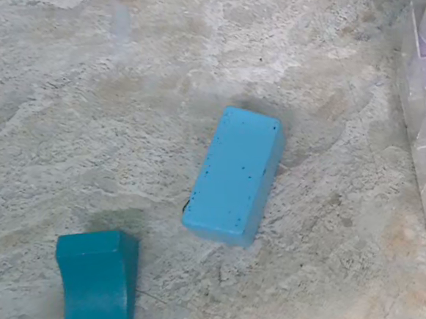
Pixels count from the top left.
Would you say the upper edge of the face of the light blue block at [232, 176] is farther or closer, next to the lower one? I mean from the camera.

farther

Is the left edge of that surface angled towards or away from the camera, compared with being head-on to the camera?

away

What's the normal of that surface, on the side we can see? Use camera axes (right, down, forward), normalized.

x=-0.18, y=-0.30, z=-0.94

